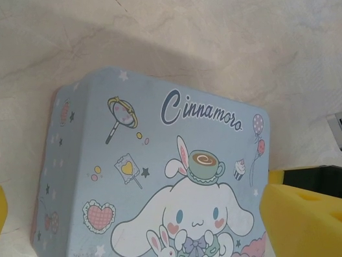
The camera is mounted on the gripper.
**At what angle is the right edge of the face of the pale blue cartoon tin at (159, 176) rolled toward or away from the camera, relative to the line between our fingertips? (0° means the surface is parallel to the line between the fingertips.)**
away by 33 deg

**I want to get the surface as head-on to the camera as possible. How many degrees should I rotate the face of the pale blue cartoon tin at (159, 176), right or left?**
turn it left by 40 deg

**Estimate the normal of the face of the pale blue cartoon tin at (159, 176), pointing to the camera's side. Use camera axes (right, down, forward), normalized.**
x=0.67, y=0.02, z=-0.75

